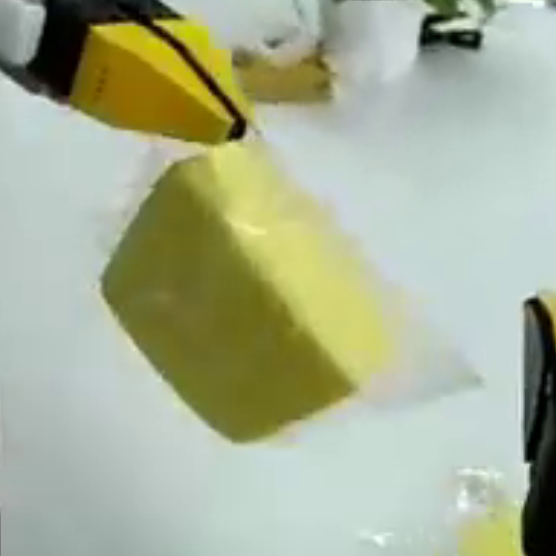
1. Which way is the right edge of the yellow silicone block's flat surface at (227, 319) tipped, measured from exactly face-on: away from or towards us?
Towards
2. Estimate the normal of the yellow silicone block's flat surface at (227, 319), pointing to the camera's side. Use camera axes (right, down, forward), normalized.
(-0.52, 0.32, -0.79)
